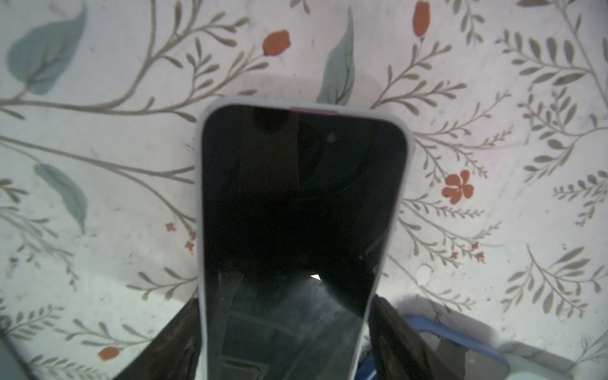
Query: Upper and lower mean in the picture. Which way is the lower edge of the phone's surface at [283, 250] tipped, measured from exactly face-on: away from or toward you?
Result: away
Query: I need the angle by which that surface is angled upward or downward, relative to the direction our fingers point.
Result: 11 deg up
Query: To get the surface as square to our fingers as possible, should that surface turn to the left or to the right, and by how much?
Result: turn it 3 deg left
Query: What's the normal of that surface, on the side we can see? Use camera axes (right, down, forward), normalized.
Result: [0.15, 0.27, -0.95]
